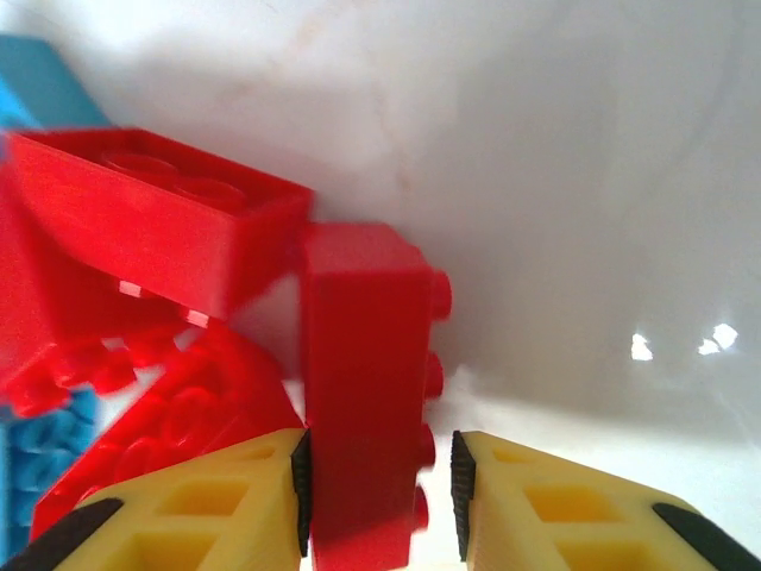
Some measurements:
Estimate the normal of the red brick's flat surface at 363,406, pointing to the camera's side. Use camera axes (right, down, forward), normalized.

x=0.16, y=0.34, z=-0.93

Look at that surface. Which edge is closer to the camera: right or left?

Left

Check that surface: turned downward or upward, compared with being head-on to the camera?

Down

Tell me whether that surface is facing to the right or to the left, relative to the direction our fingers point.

Right

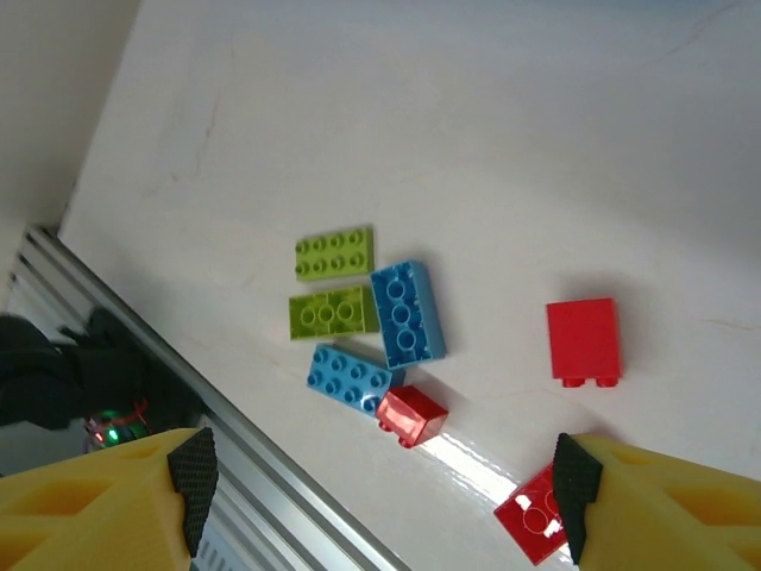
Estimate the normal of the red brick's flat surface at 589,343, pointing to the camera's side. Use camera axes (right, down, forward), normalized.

x=-0.50, y=-0.12, z=-0.86

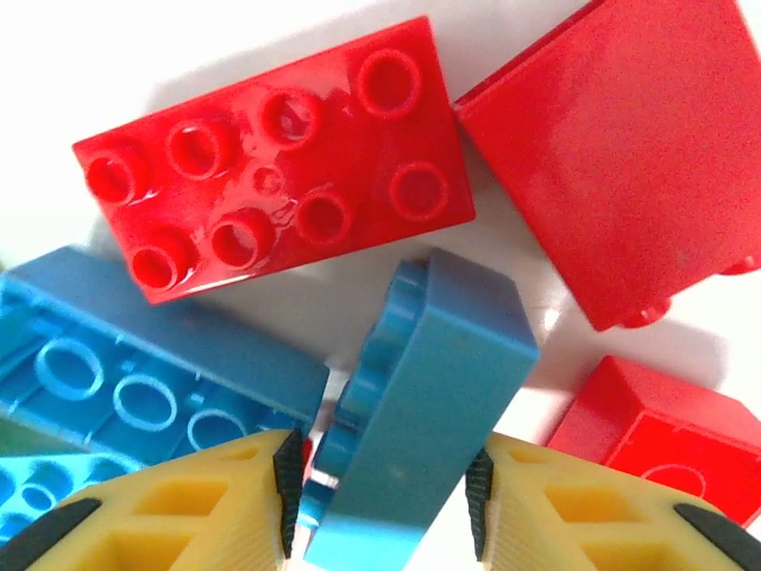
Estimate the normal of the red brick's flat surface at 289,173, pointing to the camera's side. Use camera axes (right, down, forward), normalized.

x=-0.13, y=0.34, z=-0.93

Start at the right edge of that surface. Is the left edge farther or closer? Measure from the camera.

Farther

